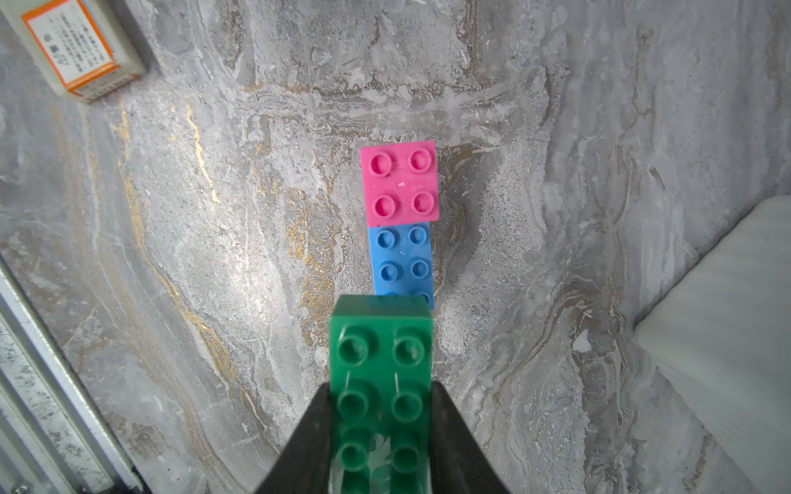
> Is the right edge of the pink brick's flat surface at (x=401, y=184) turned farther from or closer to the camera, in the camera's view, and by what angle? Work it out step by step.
Normal (right, down, forward): x=0.08, y=0.17, z=-0.98
Result: 6° farther.
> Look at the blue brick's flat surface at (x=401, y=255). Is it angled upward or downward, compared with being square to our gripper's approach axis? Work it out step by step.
Normal (right, down, forward): x=0.10, y=0.20, z=-0.97
Fingers: x=-0.03, y=-0.46, z=0.89
Result: Up.
